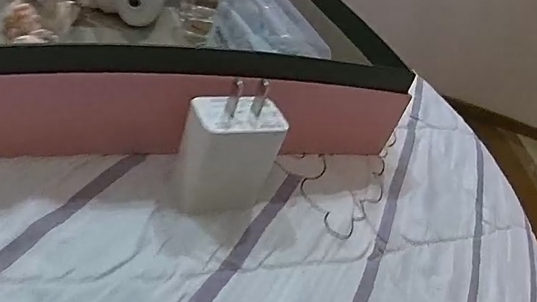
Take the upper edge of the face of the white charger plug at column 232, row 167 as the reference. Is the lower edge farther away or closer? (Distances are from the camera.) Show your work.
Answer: Normal (right, down, forward): (0.36, 0.64, -0.68)
Result: Farther away.
